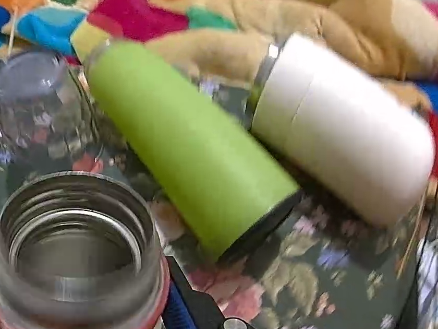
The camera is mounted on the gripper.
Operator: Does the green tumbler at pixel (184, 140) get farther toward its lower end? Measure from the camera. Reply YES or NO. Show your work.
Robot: Ends: lower (264, 239); upper (94, 49)
Axis, upper to lower (right, down, forward): x=0.63, y=0.69, z=-0.36
Result: NO
